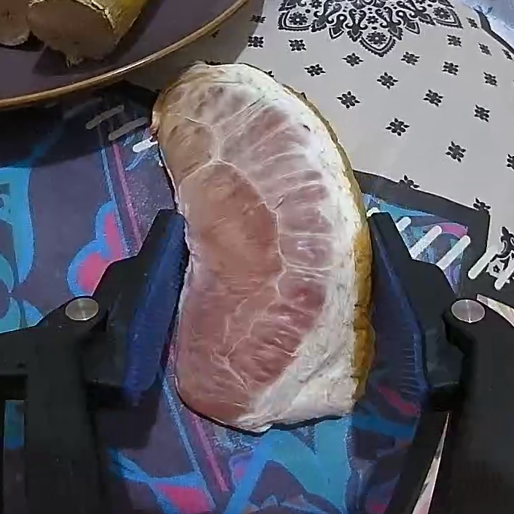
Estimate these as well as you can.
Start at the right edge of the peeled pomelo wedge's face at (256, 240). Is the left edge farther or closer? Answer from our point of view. Farther
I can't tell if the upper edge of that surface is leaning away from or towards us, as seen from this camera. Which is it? Away from us
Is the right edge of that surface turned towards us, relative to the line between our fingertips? Yes
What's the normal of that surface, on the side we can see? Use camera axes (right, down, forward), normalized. [-0.32, -0.25, -0.91]
